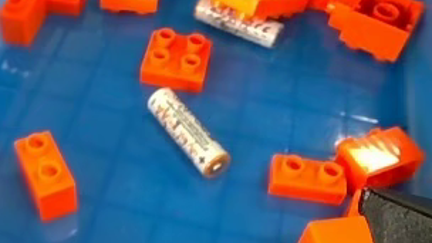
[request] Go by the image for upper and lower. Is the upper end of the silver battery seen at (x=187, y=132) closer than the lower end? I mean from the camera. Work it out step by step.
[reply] Ends: upper (x=154, y=92); lower (x=221, y=171)
Axis, lower to upper (right, down, forward): (-0.58, -0.64, 0.50)
Result: No.
